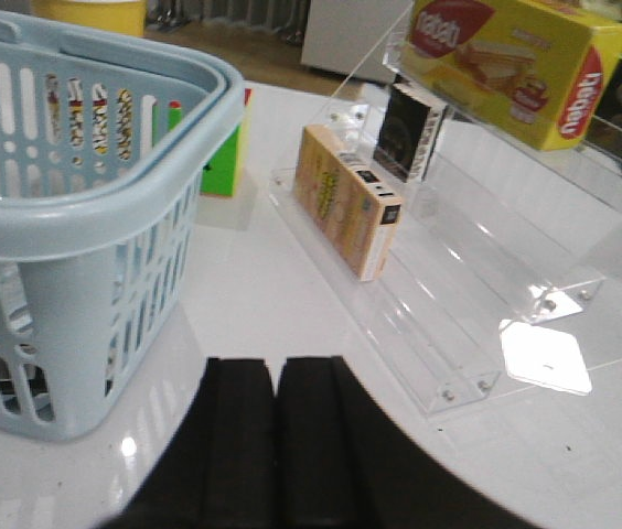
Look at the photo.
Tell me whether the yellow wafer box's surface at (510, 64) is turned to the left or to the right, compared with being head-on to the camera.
Left.
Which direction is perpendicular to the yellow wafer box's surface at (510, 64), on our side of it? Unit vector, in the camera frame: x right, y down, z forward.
x=-0.88, y=0.15, z=-0.45
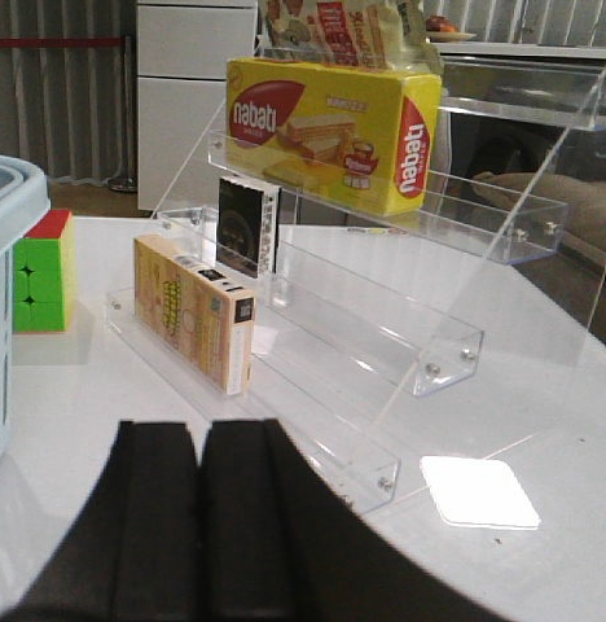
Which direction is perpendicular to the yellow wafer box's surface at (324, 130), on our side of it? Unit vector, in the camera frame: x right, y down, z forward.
x=-0.75, y=0.22, z=-0.62
